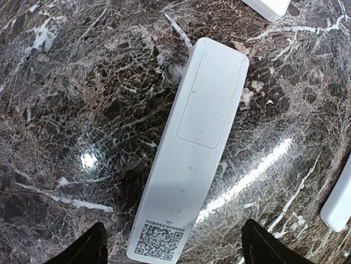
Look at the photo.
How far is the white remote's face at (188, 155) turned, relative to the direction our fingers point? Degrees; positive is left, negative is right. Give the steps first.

Normal (right, down, forward): (0.14, 0.07, -0.99)
Fingers: (-0.02, -0.40, 0.92)
Result: -8

